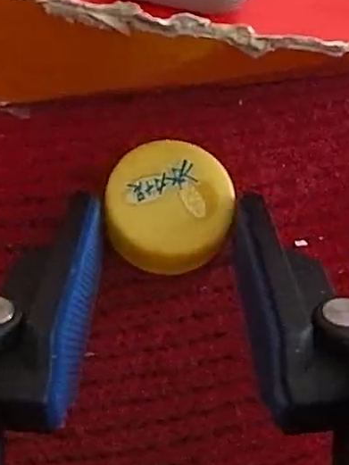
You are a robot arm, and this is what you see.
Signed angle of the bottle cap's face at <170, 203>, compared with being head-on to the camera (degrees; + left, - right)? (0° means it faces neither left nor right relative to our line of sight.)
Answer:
-9
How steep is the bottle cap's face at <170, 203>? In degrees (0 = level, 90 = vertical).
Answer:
3°
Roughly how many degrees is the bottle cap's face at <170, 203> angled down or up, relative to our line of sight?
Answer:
Up by 20°
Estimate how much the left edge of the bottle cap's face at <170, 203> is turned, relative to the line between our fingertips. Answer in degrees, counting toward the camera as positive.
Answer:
7
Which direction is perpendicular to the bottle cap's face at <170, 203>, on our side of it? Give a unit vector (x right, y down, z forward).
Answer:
x=0.15, y=-0.30, z=-0.94
